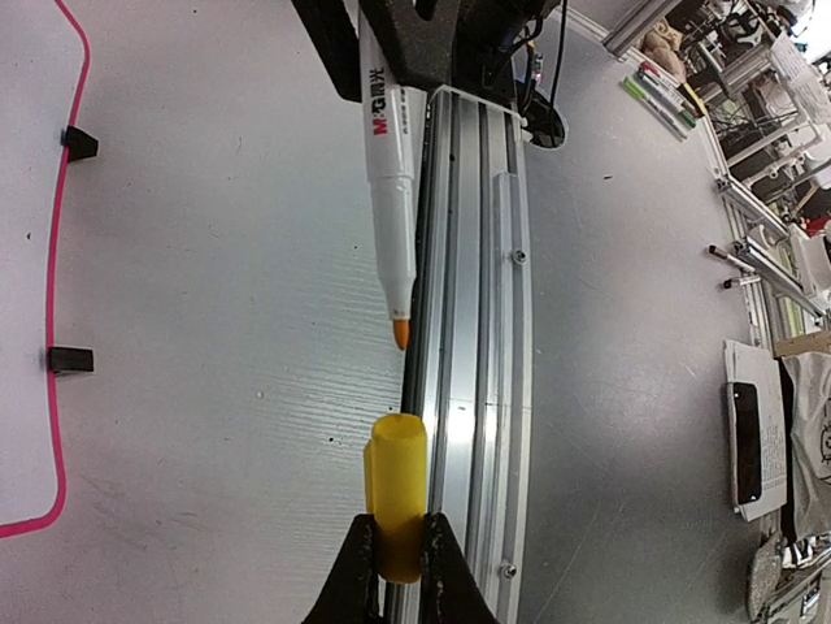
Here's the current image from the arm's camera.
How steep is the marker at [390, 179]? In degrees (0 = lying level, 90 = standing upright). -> 24 deg.
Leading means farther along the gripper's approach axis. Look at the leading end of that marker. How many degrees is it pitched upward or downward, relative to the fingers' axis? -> Upward by 74 deg.
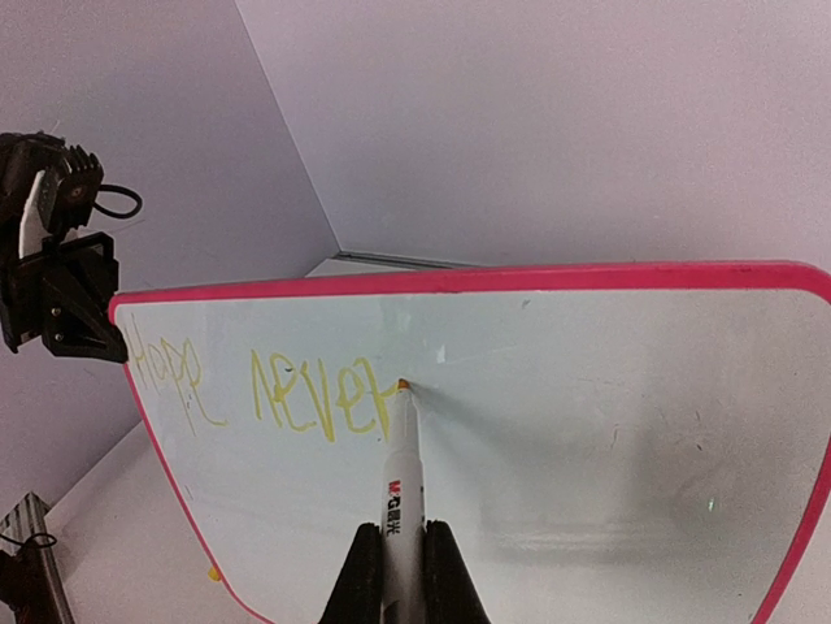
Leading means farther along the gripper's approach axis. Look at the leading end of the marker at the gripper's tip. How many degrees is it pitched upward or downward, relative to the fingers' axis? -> Downward by 5 deg.
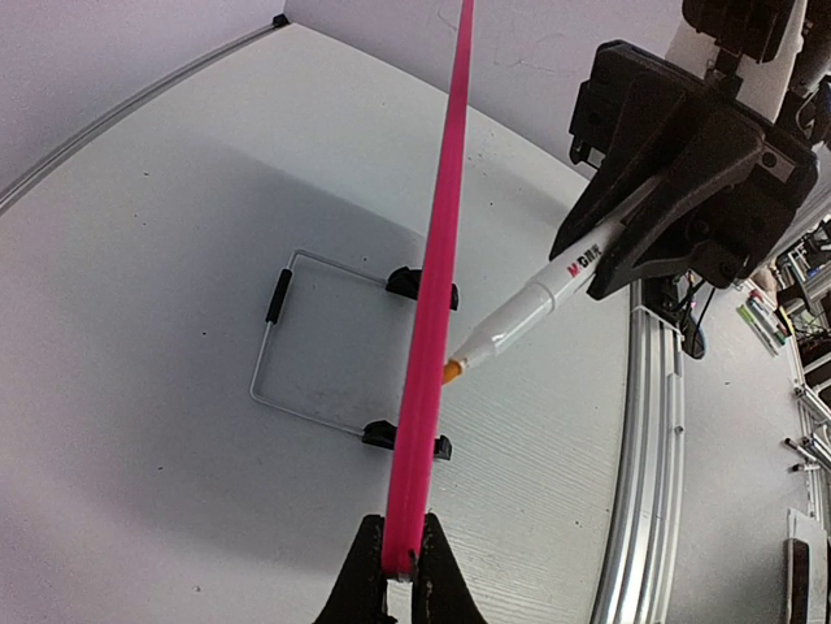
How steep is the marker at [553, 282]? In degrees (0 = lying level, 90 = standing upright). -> 12 deg.
